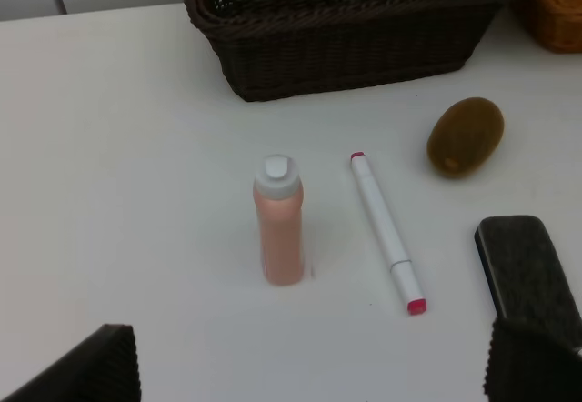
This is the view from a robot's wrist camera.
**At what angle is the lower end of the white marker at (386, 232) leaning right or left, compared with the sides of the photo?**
right by 22°

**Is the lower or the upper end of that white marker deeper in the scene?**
upper

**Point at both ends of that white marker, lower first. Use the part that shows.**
(419, 314) and (355, 153)

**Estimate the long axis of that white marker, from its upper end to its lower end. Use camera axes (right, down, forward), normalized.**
[0.22, 0.78, -0.59]

